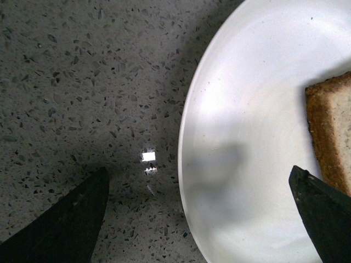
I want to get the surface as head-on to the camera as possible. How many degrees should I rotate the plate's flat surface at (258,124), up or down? turn it 3° up
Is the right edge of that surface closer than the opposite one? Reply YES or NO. NO
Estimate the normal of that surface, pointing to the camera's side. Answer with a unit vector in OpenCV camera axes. x=0.31, y=0.07, z=-0.95
